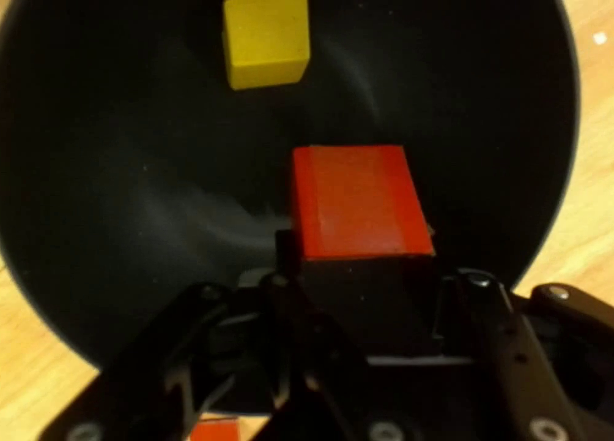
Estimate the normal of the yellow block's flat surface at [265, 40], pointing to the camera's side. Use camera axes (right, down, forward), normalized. x=0.23, y=0.31, z=-0.92
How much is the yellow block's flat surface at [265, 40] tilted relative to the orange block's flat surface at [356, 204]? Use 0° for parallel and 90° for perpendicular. 49 degrees.
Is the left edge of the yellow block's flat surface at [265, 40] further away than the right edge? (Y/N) N
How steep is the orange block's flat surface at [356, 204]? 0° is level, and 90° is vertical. 56 degrees.
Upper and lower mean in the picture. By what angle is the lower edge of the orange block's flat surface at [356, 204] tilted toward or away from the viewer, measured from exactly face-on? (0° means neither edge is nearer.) Toward the viewer by 34 degrees.
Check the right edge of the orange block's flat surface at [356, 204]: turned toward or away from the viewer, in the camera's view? Away from the viewer.
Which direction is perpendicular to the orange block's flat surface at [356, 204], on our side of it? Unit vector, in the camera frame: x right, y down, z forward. x=0.13, y=-0.51, z=-0.85
